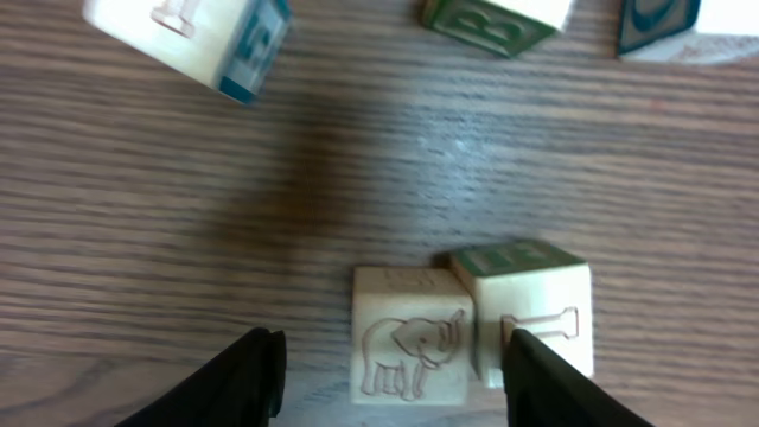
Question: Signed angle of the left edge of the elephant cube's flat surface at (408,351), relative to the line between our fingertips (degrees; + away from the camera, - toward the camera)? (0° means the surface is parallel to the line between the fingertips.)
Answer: -2

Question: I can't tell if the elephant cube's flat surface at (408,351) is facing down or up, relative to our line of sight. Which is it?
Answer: down

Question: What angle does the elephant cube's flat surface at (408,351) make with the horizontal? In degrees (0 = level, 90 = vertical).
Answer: 1°

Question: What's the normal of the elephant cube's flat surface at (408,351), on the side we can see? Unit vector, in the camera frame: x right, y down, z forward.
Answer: x=0.04, y=0.12, z=-0.99

